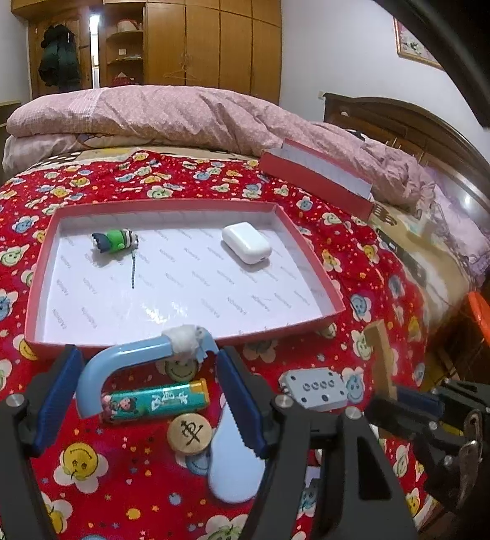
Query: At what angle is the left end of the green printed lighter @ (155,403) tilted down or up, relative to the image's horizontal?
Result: down by 7°
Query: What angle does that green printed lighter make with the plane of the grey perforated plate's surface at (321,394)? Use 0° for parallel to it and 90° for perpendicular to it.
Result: 8°
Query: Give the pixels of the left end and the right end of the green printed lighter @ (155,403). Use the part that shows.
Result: (101,408) and (209,394)
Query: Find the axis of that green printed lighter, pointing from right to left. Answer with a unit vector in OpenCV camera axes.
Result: [-0.89, 0.08, -0.45]
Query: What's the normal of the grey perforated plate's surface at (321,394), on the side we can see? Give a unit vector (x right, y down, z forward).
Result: [0.29, -0.86, -0.43]
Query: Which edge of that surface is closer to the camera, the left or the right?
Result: left
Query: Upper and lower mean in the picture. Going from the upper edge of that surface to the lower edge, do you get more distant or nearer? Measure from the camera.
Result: nearer
